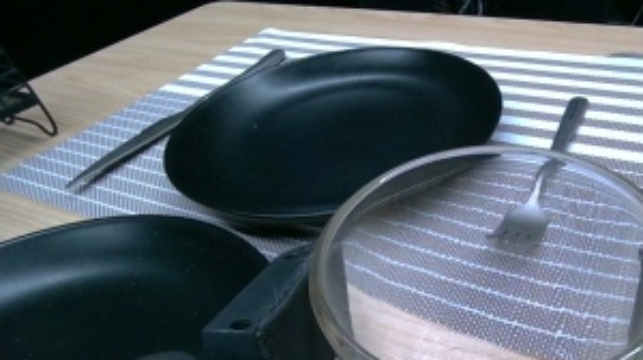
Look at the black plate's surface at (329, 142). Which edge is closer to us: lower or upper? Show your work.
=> Normal (right, down, forward): (-0.26, -0.80, -0.55)
Result: Lower.
